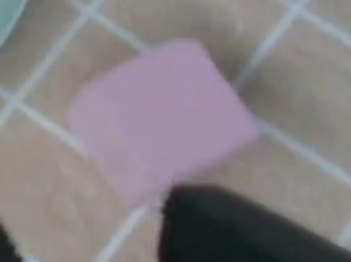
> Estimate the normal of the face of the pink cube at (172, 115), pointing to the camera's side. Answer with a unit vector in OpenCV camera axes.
[0.25, -0.27, -0.93]
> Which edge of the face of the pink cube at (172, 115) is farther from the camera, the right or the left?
Right
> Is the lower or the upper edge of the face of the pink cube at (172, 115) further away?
Upper
